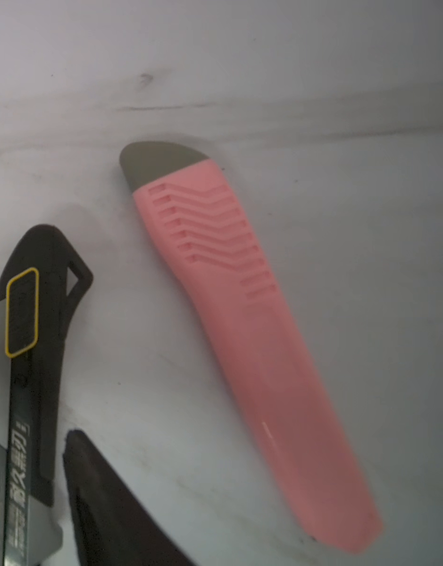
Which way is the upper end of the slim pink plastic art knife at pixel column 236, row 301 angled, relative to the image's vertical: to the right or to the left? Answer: left
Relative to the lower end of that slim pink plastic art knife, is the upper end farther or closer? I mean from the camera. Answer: closer
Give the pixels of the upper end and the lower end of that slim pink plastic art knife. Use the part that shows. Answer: column 151, row 130 and column 363, row 552
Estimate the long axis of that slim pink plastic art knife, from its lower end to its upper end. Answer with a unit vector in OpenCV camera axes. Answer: (-0.38, -0.91, -0.15)
